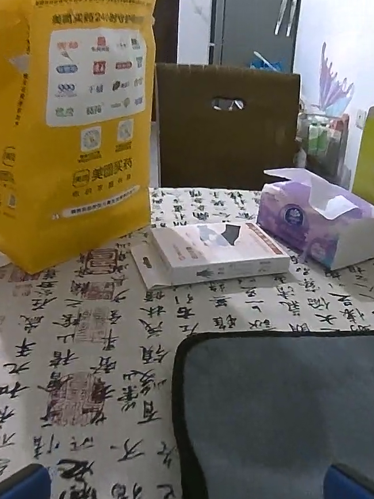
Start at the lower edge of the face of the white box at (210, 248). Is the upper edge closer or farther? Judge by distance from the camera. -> farther
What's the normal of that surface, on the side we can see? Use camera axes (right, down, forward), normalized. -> [0.04, -0.88, -0.47]
